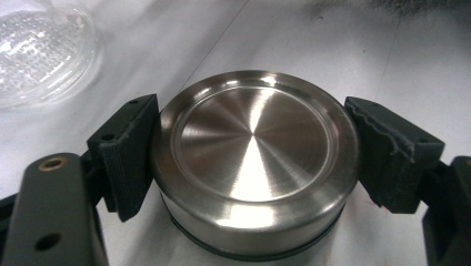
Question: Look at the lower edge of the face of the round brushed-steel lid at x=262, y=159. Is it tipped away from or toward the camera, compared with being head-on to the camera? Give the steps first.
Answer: Normal (right, down, forward): [-0.03, -0.58, -0.82]
Result: Toward

